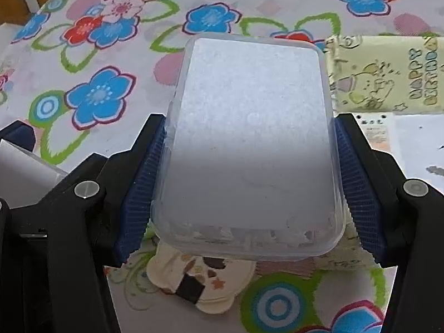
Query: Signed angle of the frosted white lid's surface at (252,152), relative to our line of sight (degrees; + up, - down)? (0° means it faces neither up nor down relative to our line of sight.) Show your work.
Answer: Normal (right, down, forward): x=-0.03, y=-0.40, z=-0.92
Result: 26
